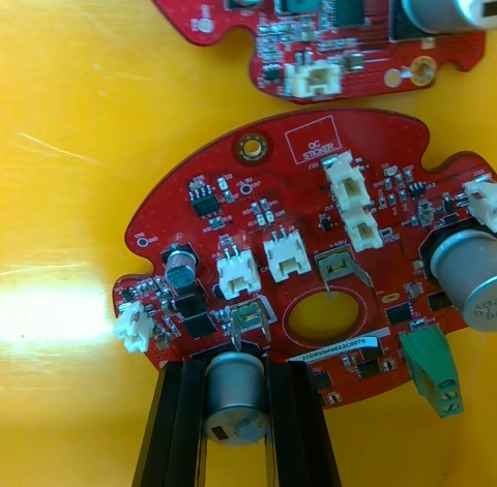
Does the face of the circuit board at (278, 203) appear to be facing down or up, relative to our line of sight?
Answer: Down
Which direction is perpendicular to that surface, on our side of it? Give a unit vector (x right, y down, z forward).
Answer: x=0.07, y=0.46, z=-0.88
